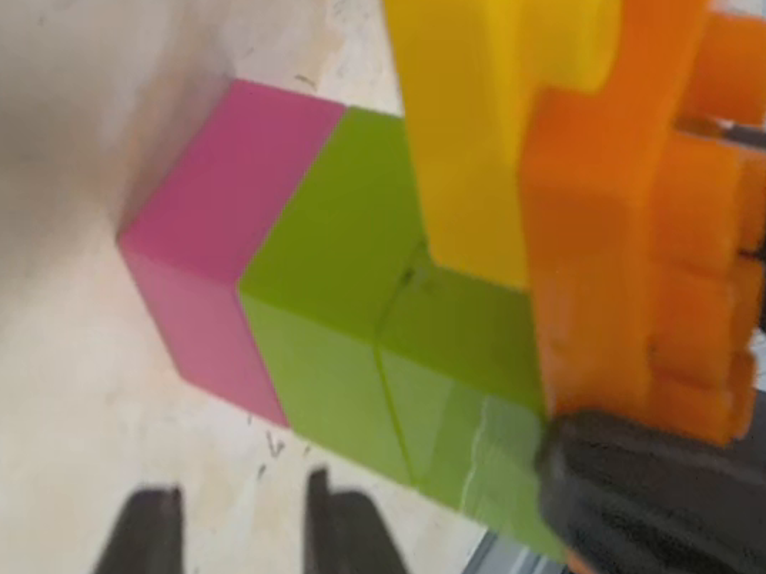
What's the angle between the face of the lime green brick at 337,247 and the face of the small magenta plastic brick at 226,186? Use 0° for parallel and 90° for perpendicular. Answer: 0°
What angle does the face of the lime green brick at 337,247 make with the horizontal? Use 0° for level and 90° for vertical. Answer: 89°
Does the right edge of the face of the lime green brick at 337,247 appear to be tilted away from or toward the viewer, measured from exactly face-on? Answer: toward the viewer
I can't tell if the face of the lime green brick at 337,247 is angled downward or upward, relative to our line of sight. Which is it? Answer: upward
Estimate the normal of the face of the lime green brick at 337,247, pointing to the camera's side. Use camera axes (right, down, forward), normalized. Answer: x=-0.17, y=-0.53, z=-0.83
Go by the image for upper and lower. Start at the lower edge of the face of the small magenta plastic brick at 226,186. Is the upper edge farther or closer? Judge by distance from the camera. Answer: farther
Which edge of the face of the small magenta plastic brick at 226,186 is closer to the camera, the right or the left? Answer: the right edge
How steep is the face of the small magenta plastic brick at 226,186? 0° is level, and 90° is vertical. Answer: 89°
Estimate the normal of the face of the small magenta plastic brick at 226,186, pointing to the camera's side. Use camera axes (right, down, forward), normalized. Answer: x=-0.16, y=-0.53, z=-0.83
